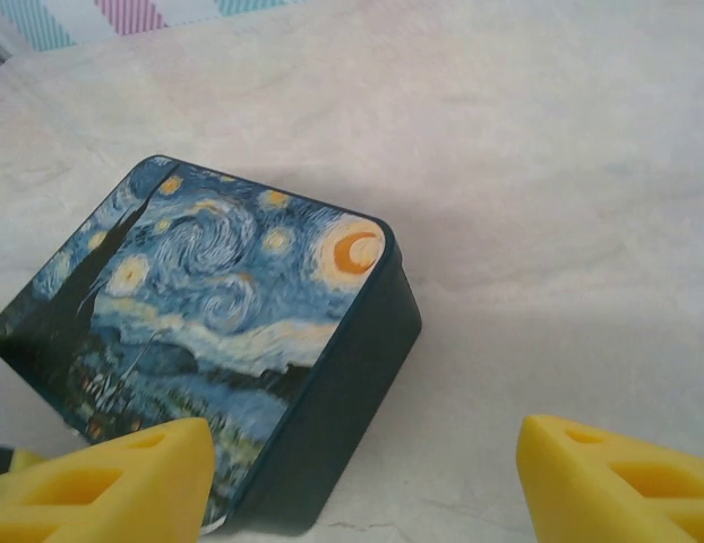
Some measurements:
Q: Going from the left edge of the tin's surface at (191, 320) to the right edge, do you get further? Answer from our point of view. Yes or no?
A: no
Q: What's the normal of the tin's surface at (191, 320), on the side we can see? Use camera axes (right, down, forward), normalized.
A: (-0.32, -0.50, -0.81)
